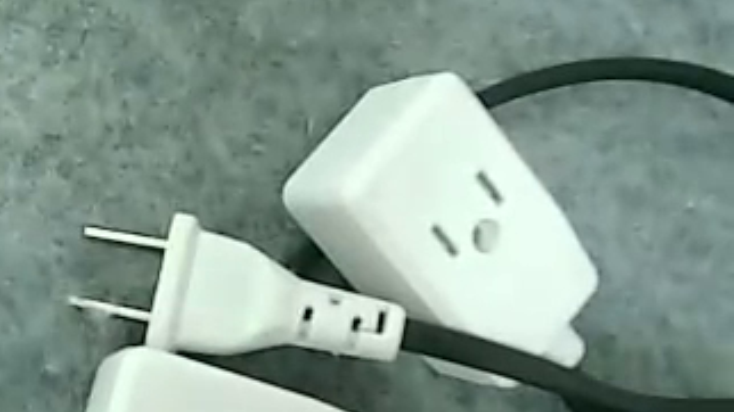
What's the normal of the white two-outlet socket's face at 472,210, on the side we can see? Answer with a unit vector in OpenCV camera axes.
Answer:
[0.58, -0.01, -0.81]
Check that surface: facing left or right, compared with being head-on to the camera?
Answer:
Right
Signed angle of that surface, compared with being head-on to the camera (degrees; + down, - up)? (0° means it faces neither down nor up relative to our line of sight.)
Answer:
-1
